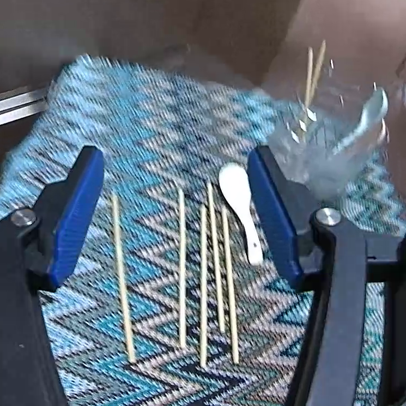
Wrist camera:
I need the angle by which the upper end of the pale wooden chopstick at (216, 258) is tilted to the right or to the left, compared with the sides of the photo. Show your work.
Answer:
Ends: upper (209, 181); lower (222, 333)
Result: left by 5 degrees
